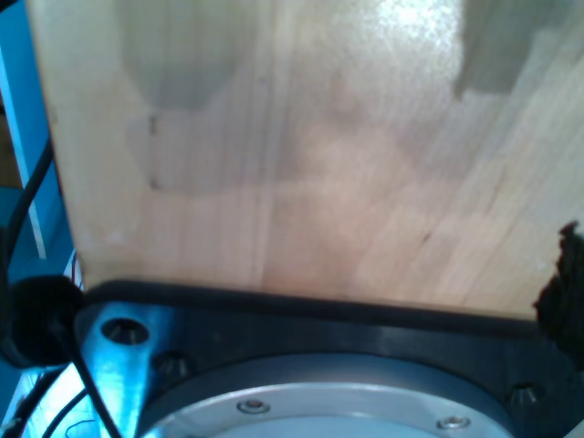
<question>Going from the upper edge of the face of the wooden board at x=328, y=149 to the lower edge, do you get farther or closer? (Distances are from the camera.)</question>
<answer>Farther.</answer>
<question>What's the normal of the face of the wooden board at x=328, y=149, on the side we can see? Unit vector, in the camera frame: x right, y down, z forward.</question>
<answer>x=-0.01, y=0.67, z=-0.74</answer>
